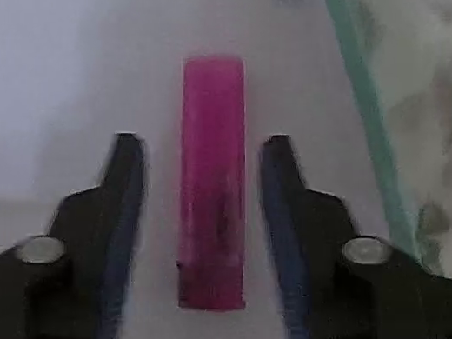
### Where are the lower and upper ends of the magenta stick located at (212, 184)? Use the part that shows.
(208, 312) and (214, 55)

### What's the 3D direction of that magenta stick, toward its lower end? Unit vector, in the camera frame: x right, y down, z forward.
[-0.01, 1.00, -0.07]

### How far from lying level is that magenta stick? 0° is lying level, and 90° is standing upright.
1°.

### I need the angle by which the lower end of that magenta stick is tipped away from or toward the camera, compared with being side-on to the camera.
Toward by 3°.

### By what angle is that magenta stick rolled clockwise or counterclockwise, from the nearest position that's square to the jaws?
Clockwise by 2°.

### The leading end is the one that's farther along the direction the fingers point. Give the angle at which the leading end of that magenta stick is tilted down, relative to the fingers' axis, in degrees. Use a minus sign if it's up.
-54

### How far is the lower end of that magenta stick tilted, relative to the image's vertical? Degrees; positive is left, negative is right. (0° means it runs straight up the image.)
1

